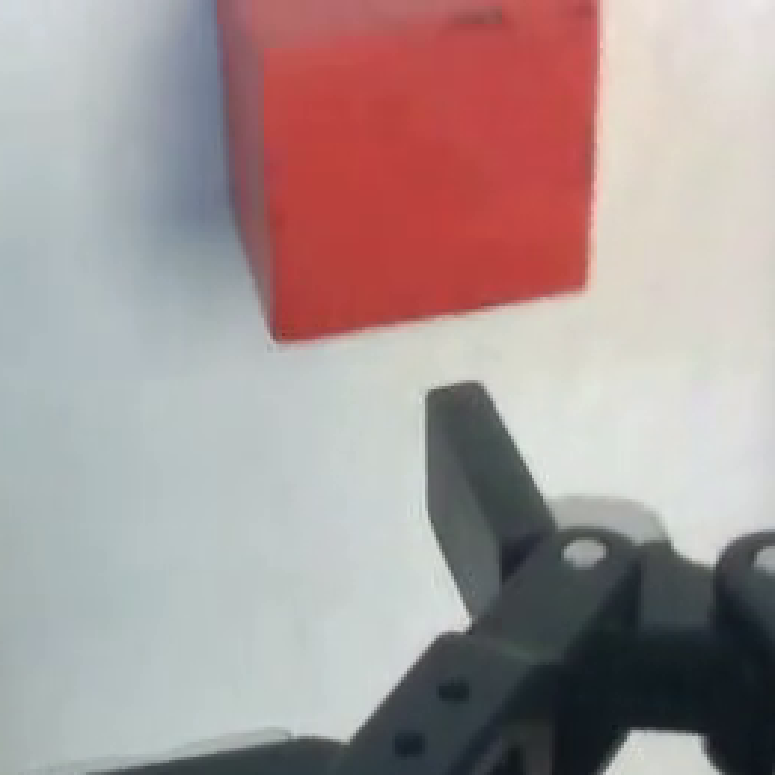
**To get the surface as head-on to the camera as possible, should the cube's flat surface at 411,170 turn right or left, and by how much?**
Turn it 13 degrees left

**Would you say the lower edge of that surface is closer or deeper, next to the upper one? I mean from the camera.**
Deeper

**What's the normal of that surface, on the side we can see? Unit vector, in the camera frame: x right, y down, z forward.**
(0.19, 0.49, -0.85)

